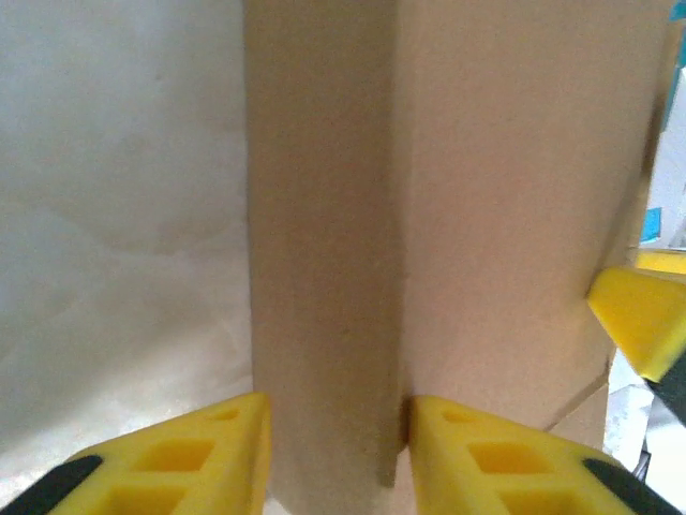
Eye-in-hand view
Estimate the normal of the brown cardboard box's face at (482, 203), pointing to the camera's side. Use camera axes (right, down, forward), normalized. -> x=0.65, y=0.18, z=-0.73
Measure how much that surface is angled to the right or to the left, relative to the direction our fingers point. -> to the right by 41 degrees
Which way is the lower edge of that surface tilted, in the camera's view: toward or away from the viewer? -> away from the viewer
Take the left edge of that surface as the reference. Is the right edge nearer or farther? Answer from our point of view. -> farther
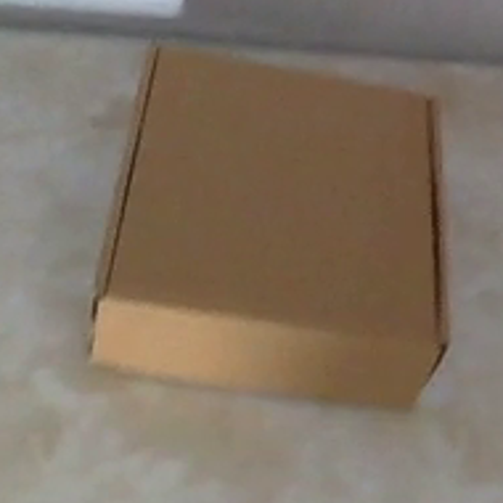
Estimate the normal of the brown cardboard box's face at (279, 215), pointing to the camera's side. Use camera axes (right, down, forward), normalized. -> x=0.17, y=-0.56, z=-0.81
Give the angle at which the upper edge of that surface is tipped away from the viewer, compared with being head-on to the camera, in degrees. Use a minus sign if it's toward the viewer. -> 37
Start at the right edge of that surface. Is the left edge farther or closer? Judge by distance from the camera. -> closer
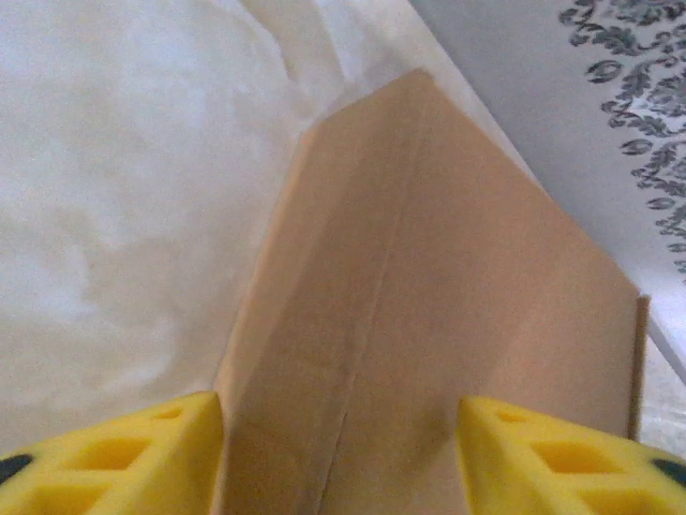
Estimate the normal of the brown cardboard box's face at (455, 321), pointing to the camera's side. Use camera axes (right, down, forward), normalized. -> x=0.62, y=-0.07, z=-0.78
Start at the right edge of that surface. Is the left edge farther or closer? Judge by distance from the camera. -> closer
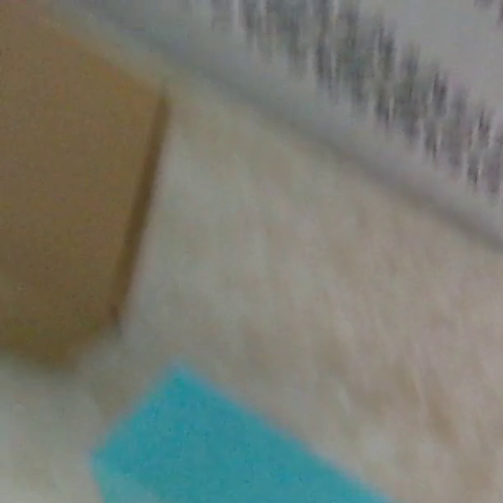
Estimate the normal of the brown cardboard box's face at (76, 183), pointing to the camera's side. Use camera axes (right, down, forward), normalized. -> x=0.57, y=-0.46, z=-0.68
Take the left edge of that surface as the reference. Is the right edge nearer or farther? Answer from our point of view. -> farther
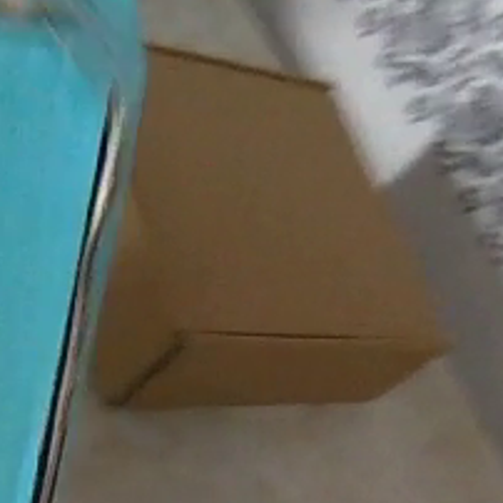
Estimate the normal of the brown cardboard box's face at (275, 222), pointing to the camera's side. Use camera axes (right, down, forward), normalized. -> x=0.58, y=-0.57, z=-0.58
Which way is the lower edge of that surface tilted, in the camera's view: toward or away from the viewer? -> toward the viewer
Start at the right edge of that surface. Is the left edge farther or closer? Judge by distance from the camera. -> closer
